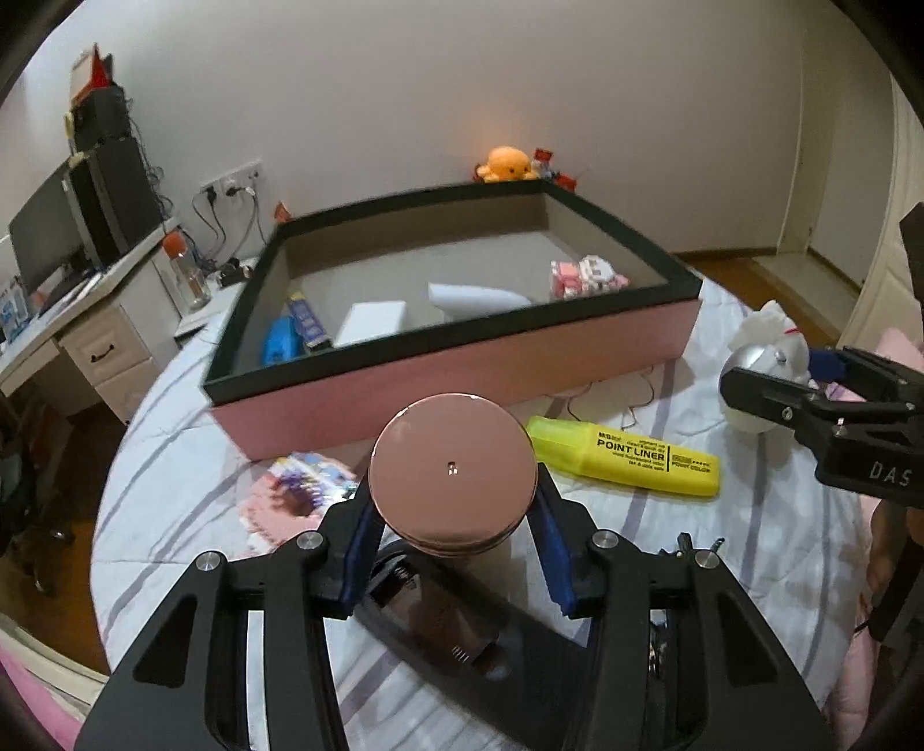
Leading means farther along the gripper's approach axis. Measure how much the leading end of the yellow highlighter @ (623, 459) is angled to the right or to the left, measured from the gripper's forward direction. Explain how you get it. Ends: left (523, 431); right (720, 485)
Axis, right to left (right, down, forward): [-0.92, -0.25, 0.31]
Fingers: [-0.03, -0.25, 0.97]
Result: 67° to the left.
